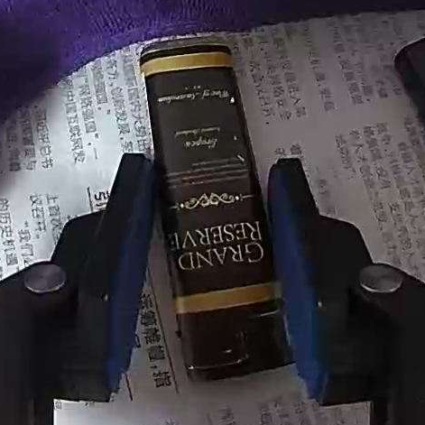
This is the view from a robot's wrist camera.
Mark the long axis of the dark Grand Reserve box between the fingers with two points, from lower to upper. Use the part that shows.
(240,376) and (186,40)
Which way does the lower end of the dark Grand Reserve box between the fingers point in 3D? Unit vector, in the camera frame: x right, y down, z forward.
(0.15, 0.98, -0.13)
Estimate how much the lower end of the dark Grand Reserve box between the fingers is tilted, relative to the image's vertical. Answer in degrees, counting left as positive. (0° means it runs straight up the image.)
-9
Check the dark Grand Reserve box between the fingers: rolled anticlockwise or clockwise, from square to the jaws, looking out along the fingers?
anticlockwise
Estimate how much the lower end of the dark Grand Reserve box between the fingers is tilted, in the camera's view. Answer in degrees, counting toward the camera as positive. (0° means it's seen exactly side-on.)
9
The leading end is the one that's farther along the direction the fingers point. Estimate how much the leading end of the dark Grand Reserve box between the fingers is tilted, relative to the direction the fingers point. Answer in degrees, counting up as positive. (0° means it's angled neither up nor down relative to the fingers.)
48
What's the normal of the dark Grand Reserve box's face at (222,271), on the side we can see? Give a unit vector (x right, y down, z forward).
(0.05, -0.13, -0.99)
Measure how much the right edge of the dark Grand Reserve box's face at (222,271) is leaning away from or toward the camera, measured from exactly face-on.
4 degrees away
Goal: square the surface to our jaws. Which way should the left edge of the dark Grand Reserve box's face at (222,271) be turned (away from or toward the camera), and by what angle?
turn it 2 degrees away from the camera
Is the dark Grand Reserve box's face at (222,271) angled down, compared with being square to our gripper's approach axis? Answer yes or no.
no
